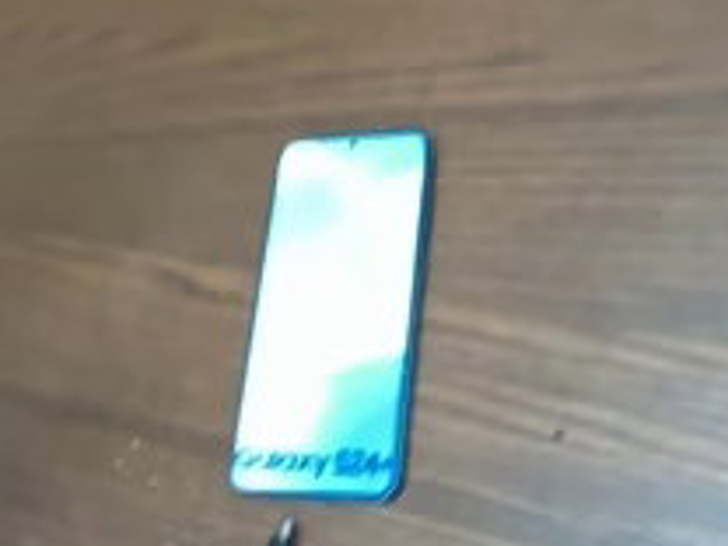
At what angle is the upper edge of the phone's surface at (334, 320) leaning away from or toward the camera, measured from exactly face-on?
Away by 18 degrees.
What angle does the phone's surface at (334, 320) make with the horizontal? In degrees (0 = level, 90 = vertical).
2 degrees.
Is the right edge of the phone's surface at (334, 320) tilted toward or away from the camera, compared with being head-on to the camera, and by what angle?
Toward by 27 degrees.
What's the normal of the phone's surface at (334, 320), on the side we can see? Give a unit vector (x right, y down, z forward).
[-0.42, -0.32, -0.85]
